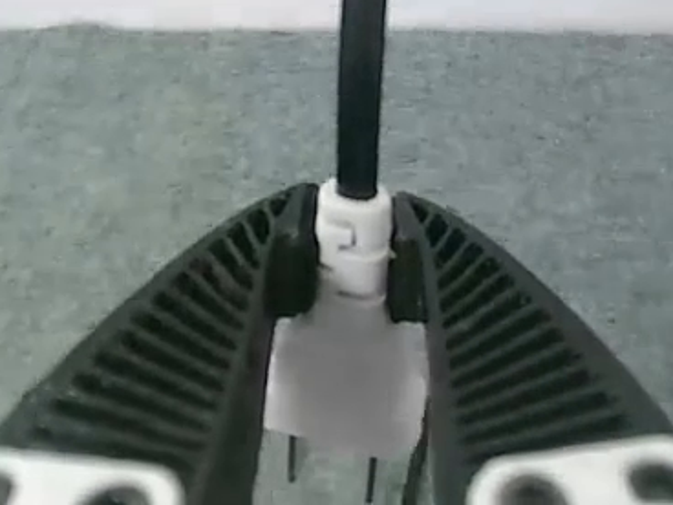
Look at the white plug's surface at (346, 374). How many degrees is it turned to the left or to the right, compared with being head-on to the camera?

to the left by 9°

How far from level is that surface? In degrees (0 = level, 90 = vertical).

64°

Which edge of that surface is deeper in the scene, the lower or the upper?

the lower edge

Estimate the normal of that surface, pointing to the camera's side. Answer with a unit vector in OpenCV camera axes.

(-0.13, 0.57, -0.81)

